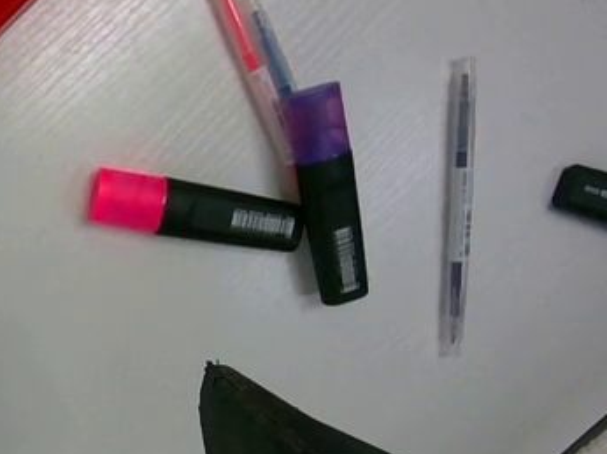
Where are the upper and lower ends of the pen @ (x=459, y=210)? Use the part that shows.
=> (x=465, y=58) and (x=453, y=355)
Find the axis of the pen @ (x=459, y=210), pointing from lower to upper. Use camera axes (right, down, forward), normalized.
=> [-0.02, -0.99, -0.12]
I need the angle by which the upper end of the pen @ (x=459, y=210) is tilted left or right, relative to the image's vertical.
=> right by 2°
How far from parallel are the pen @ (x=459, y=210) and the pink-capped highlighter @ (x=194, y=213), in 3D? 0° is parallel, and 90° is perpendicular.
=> 76°
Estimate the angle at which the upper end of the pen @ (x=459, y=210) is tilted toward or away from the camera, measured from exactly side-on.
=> toward by 6°
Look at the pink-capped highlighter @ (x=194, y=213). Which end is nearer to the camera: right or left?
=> left
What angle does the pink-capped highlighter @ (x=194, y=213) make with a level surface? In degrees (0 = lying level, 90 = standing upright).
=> 2°
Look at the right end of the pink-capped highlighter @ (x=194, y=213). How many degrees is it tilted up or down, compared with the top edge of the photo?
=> down by 10°
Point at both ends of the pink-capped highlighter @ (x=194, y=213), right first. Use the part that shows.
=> (x=302, y=231) and (x=91, y=196)
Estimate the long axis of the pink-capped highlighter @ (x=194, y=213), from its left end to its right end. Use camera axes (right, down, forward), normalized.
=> [0.85, 0.17, 0.50]
